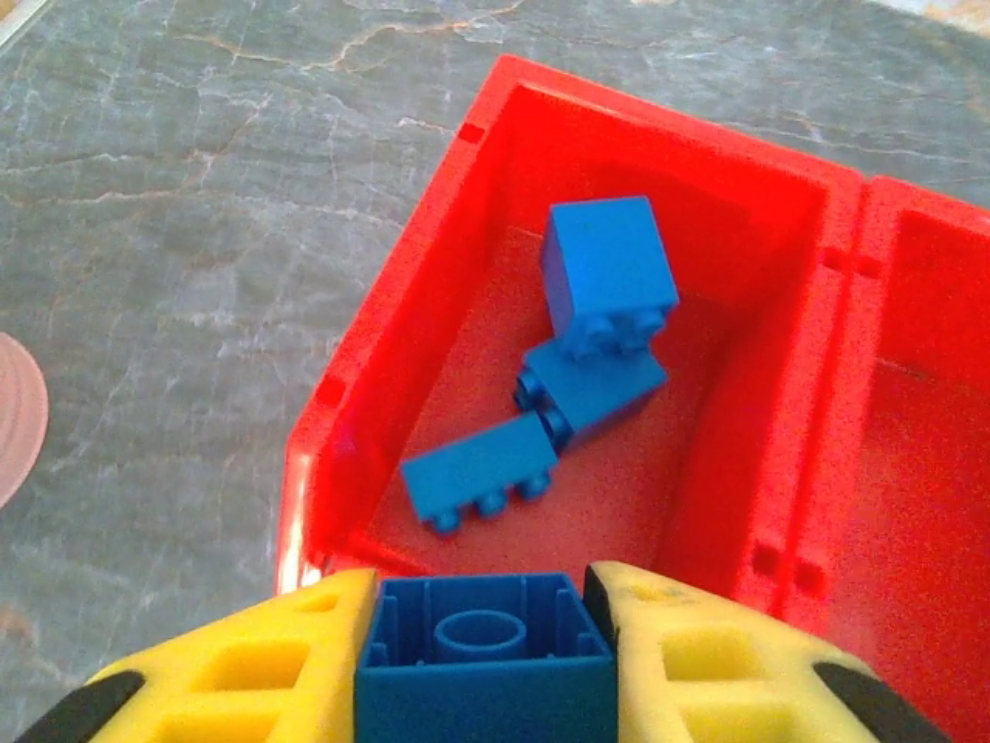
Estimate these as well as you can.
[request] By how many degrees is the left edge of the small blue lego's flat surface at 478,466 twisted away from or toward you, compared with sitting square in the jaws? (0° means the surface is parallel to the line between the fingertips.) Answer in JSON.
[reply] {"direction": "toward", "degrees": 2}
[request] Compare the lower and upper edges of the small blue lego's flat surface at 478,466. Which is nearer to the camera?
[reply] lower
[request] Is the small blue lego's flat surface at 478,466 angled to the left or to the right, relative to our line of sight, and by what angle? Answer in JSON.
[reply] {"direction": "none", "degrees": 0}
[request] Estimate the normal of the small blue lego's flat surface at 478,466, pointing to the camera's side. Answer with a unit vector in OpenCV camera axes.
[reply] (0.02, -0.33, -0.94)
